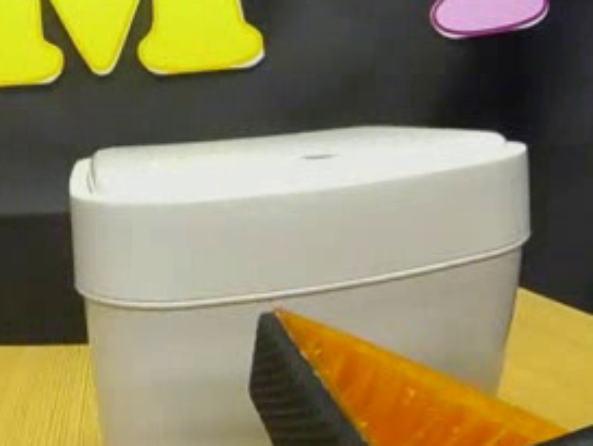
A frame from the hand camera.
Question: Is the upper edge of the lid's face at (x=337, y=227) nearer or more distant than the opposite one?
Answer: nearer

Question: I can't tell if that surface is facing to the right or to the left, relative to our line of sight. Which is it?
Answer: to the right

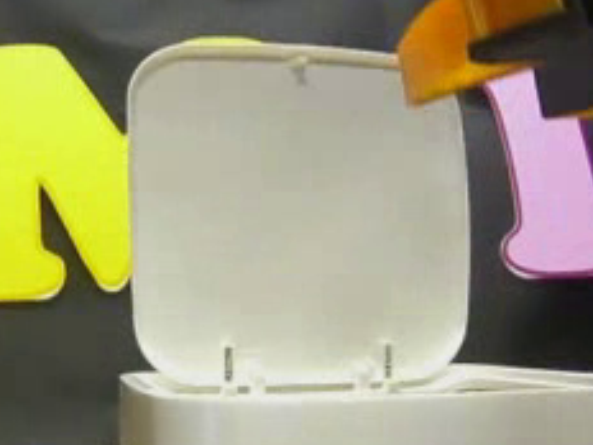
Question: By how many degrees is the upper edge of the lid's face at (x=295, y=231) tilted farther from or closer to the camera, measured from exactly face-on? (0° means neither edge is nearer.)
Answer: 4° farther from the camera

